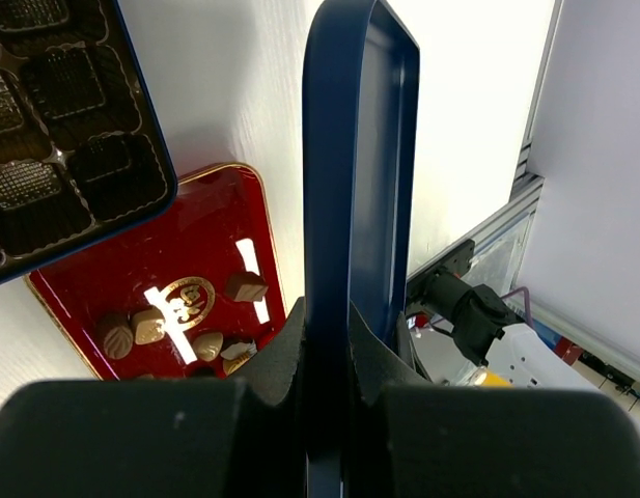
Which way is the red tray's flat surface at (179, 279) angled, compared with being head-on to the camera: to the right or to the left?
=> To the right.
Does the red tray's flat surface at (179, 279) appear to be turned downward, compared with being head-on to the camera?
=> Yes.
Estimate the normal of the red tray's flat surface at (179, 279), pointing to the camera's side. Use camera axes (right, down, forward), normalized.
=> [0.61, 0.46, -0.64]
